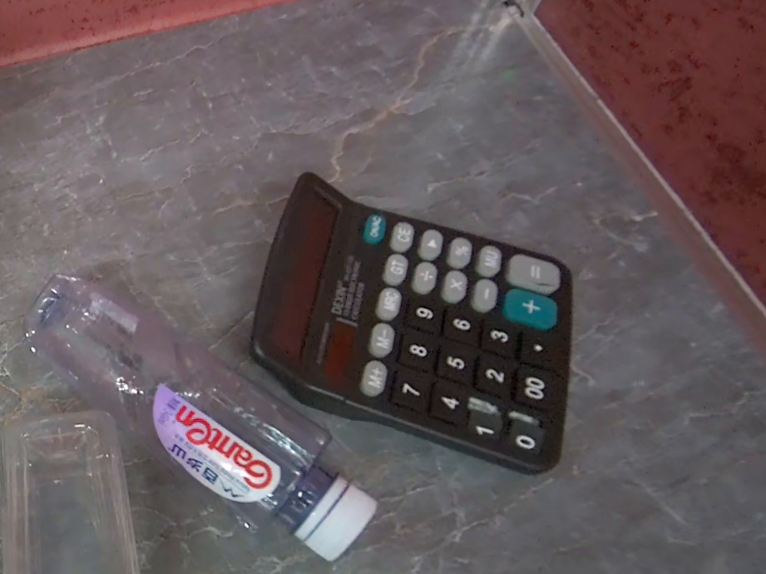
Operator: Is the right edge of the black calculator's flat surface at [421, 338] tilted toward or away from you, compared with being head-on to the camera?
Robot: Away from me.
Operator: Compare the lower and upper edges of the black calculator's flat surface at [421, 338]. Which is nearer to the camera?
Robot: The lower edge.
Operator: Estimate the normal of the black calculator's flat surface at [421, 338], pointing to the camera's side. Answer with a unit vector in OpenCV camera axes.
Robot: [0.41, -0.54, -0.74]
